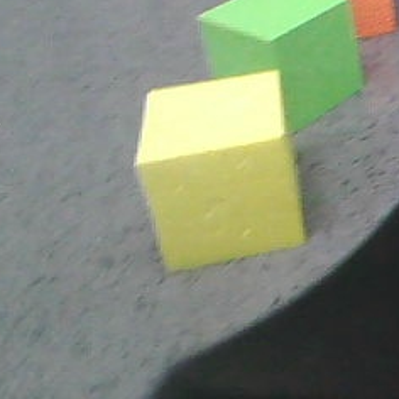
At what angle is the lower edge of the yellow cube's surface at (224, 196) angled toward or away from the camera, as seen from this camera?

38 deg away

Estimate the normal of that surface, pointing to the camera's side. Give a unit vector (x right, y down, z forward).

x=-0.03, y=0.61, z=-0.79

